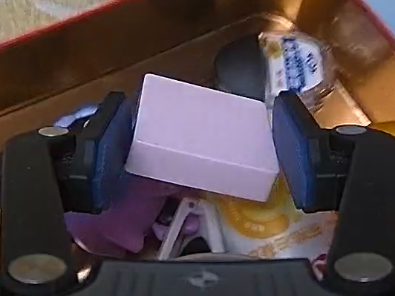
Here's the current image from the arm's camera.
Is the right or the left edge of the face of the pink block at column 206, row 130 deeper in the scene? Right
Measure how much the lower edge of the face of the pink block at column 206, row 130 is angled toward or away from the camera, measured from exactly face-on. Toward by 37 degrees
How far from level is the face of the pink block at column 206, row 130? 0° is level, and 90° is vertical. 14 degrees
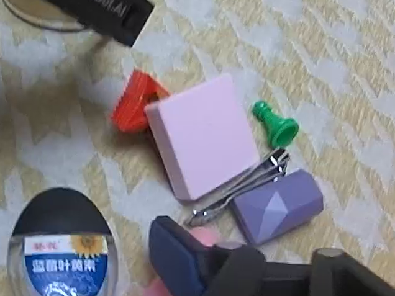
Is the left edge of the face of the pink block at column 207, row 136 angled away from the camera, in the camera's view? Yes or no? No
